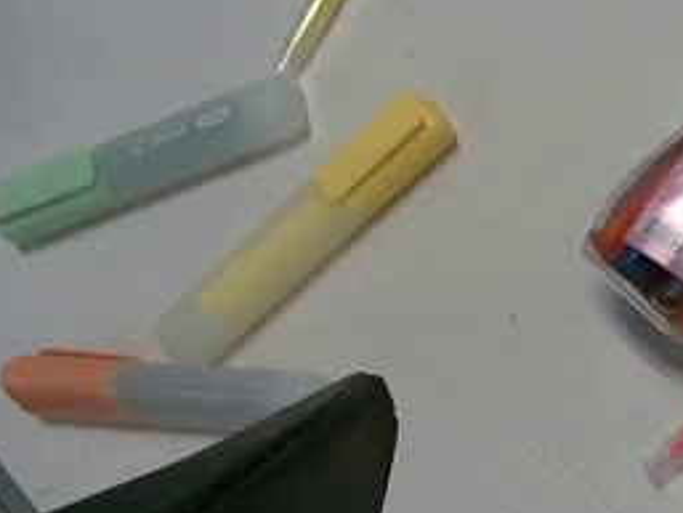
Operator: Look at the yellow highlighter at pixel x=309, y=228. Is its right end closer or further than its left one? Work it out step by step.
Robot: Ends: right x=438, y=108; left x=171, y=356
Axis, left to right (right, down, forward): [0.70, -0.68, -0.25]
Result: Closer.
